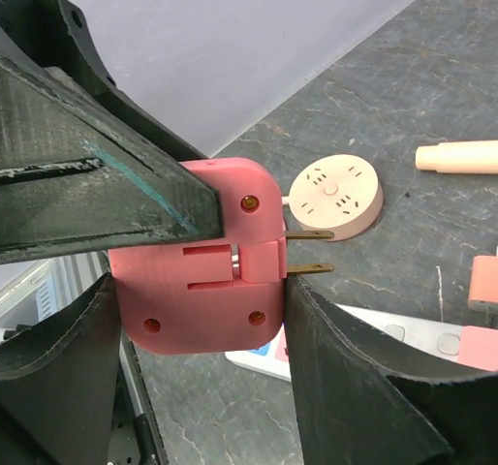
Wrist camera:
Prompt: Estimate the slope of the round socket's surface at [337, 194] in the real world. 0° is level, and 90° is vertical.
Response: 1 deg

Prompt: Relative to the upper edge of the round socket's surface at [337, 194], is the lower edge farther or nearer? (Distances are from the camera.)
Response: nearer

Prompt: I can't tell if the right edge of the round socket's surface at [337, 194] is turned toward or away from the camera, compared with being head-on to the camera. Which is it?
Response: toward

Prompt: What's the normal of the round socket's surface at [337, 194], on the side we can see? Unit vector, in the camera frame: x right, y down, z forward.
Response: [-0.42, -0.50, -0.76]

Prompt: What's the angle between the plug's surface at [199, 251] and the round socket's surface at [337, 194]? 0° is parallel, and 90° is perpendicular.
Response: 56 deg

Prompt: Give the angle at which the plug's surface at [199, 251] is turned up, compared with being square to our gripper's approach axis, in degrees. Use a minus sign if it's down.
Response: 35

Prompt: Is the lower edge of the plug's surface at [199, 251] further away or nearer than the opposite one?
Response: further away

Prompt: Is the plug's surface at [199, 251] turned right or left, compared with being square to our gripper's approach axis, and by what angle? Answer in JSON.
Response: {"direction": "none", "degrees": 0}

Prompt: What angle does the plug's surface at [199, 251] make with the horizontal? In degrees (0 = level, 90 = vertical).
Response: 57 deg

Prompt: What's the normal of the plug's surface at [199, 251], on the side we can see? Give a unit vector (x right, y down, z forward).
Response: [0.08, 0.27, -0.96]

